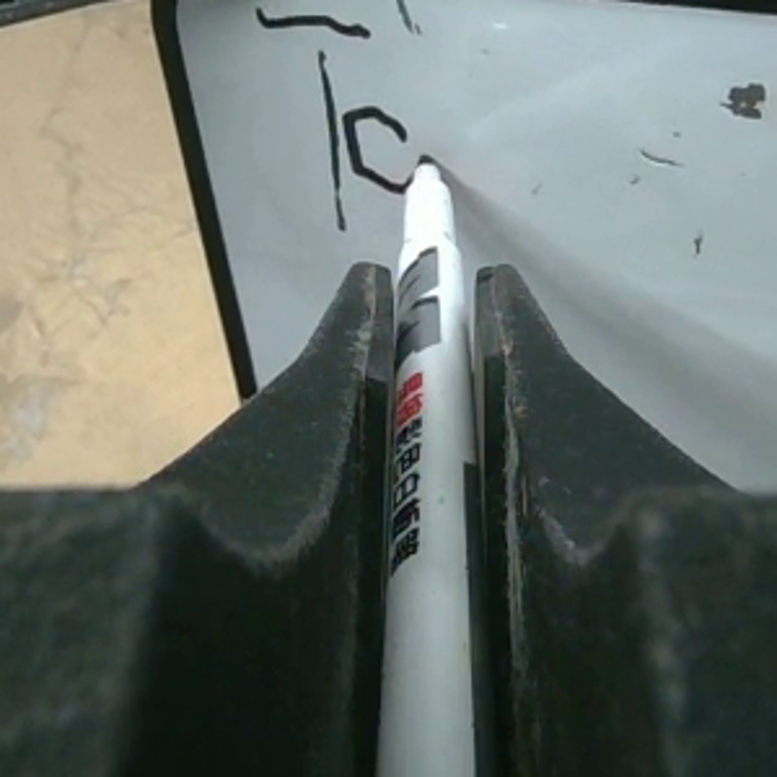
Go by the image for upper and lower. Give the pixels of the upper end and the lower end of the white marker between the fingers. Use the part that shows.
434,159 and 429,775
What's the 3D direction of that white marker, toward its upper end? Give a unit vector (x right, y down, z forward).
(0.04, -0.51, 0.86)
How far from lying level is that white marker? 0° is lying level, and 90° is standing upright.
32°
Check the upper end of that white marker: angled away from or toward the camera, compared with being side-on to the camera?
Away
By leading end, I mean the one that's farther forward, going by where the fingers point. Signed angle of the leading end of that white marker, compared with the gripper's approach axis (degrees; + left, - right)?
1
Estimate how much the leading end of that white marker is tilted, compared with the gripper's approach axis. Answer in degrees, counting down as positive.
26
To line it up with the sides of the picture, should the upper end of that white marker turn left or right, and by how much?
0°
